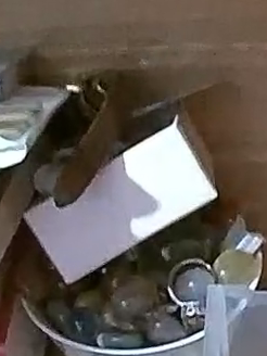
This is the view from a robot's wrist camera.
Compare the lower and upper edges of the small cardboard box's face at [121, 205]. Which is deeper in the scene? Lower
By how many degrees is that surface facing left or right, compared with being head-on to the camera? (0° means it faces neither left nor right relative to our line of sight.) 6° left
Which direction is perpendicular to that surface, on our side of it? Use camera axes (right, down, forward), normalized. (-0.08, 0.25, -0.97)
